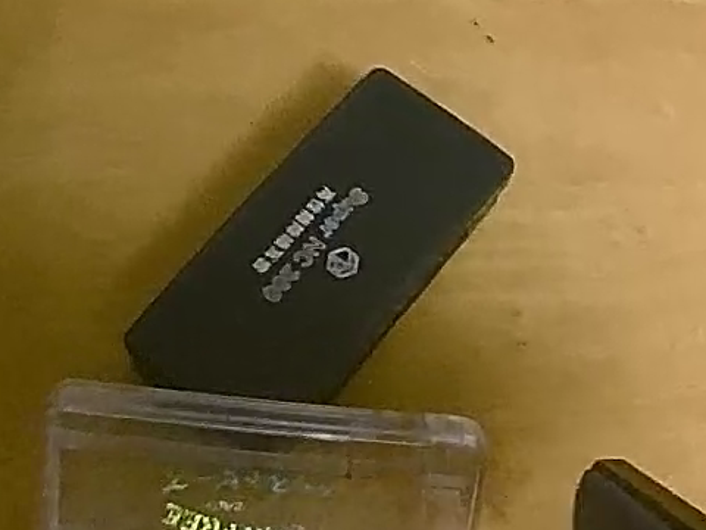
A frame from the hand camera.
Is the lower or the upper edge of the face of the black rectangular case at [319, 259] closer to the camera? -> The lower edge.
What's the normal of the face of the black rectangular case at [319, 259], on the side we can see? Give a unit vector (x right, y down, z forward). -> [0.13, -0.34, -0.93]
